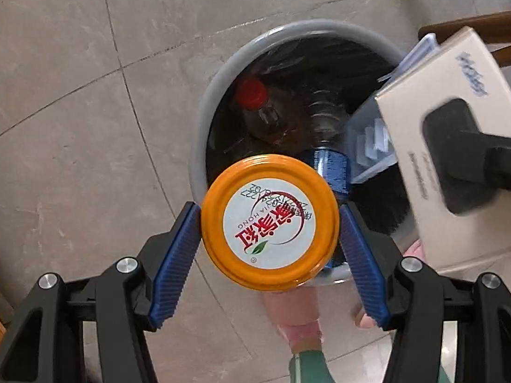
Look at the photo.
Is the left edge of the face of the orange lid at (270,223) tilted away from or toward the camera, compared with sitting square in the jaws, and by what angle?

1° toward.

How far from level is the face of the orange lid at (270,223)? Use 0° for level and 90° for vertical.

19°.

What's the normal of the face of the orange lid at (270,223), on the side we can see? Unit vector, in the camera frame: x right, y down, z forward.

(-0.02, -0.03, -1.00)

